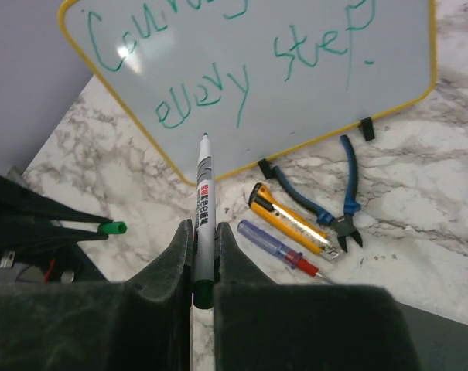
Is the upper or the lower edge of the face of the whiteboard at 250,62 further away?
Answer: the lower edge
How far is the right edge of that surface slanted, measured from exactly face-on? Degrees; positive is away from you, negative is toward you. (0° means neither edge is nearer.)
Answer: 5
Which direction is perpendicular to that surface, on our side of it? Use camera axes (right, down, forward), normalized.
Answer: x=0.04, y=0.69, z=-0.73
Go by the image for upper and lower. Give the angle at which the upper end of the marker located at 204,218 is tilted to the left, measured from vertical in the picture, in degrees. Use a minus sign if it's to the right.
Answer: -1
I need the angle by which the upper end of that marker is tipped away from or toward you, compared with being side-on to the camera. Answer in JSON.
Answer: {"direction": "away", "degrees": 54}
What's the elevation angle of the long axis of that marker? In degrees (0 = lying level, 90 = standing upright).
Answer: 29 degrees
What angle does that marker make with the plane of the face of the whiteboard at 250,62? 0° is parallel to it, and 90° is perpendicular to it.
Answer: 81 degrees
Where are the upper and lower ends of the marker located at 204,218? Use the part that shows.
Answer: 206,133 and 203,308
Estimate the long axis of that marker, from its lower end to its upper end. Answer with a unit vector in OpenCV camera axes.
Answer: x=-0.07, y=-0.57, z=0.82
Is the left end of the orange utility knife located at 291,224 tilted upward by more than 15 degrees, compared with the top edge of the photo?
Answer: yes
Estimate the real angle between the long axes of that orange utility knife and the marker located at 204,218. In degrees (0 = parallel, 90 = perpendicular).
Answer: 42 degrees
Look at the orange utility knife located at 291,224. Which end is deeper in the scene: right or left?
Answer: the left end
